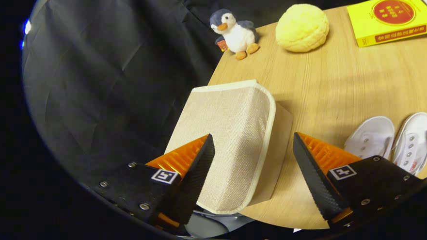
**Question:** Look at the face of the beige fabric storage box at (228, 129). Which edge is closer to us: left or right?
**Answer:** The right edge

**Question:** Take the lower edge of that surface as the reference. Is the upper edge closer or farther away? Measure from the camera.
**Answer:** Farther away

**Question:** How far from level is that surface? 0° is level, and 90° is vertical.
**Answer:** 2°

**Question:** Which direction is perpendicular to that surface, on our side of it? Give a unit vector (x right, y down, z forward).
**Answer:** [-0.70, -0.30, -0.64]

